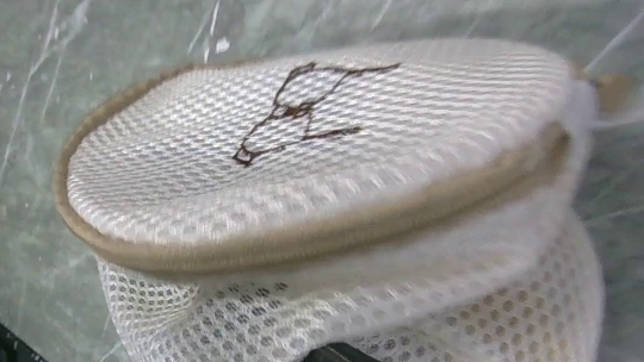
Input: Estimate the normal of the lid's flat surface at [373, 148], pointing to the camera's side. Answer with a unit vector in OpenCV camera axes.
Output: [-0.17, -0.83, -0.53]
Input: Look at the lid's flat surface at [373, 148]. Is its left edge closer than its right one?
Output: no
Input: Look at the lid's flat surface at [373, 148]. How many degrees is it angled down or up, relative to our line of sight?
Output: 60 degrees up
